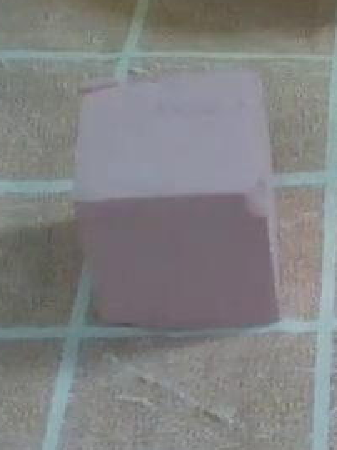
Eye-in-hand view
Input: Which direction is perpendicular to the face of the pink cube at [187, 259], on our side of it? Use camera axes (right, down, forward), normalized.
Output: (-0.07, 0.69, -0.72)
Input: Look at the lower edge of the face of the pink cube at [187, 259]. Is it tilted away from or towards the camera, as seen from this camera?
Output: Away.
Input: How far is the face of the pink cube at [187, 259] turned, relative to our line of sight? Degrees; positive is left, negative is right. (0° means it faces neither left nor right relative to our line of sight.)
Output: 5
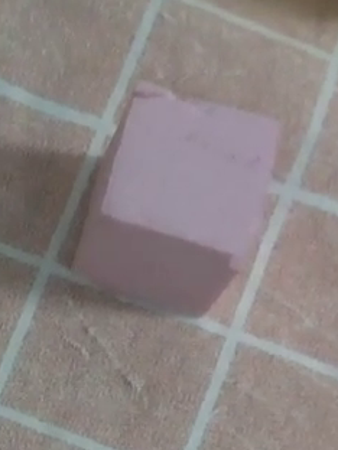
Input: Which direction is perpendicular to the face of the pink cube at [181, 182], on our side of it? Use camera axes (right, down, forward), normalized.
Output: (0.27, -0.43, -0.86)
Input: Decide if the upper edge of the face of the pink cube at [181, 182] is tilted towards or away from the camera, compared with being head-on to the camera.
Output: Away.
